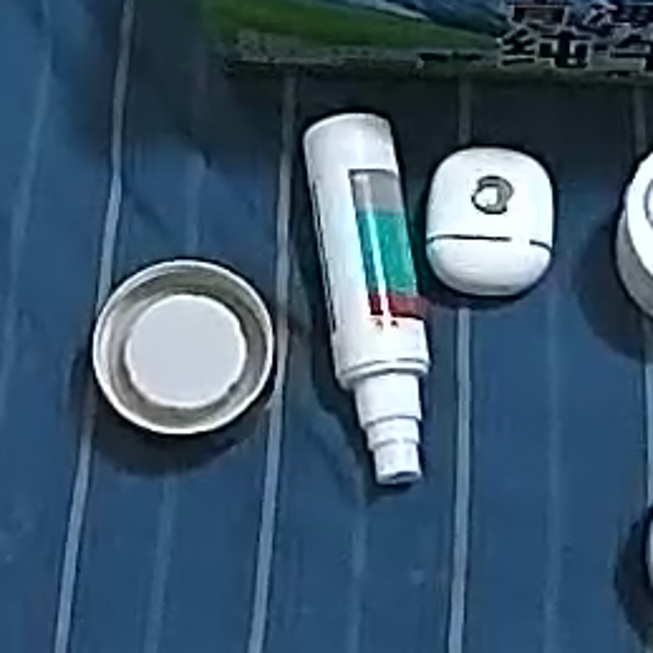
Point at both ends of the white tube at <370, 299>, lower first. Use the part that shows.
<401, 483> and <340, 114>

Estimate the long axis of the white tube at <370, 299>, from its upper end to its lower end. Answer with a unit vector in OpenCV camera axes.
[0.14, 0.95, -0.26]

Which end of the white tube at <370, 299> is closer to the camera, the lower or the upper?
the lower end

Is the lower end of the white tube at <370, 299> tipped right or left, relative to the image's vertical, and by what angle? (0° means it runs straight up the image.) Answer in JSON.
{"direction": "right", "degrees": 9}

